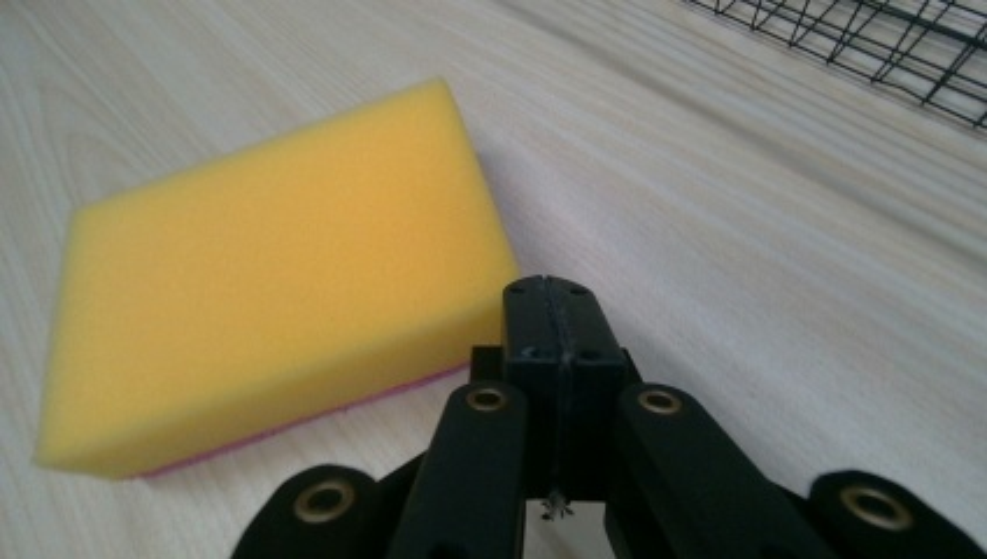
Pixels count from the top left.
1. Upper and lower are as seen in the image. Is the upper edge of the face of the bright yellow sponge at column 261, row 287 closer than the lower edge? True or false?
false
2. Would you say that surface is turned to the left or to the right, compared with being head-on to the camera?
to the left
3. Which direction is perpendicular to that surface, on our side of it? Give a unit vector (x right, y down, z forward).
x=-0.15, y=-0.44, z=-0.89
